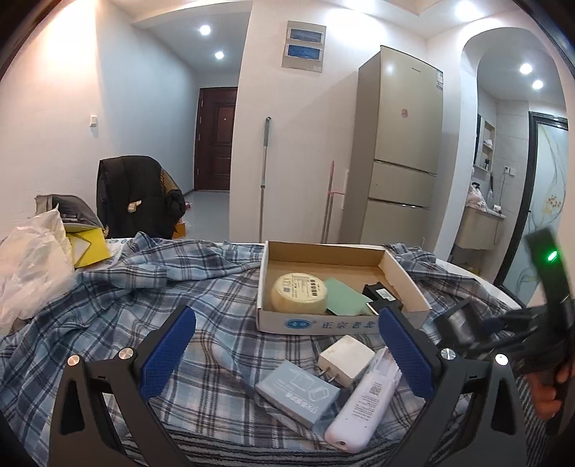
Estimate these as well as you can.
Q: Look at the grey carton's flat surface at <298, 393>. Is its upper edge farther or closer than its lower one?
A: farther
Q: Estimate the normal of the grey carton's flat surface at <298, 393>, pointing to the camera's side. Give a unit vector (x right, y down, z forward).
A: (0.09, -0.94, -0.33)
